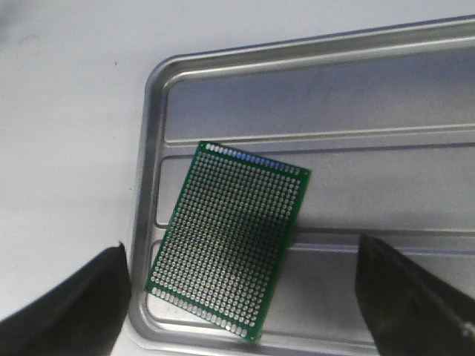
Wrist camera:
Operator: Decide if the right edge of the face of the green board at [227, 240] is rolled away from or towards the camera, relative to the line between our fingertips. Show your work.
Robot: Normal (right, down, forward): [-0.30, -0.22, -0.93]
Line between the fingertips: [1.00, -0.02, -0.01]
Result: towards
